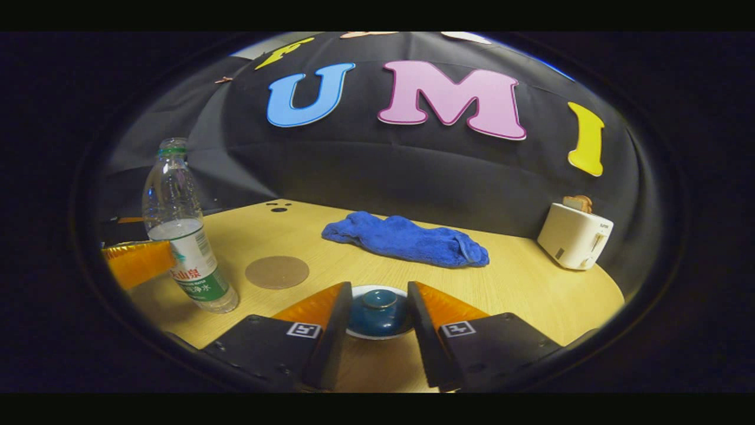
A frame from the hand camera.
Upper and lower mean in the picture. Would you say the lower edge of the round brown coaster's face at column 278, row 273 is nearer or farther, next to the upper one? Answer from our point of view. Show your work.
Normal (right, down, forward): (0.09, -0.96, -0.28)
Result: Nearer.
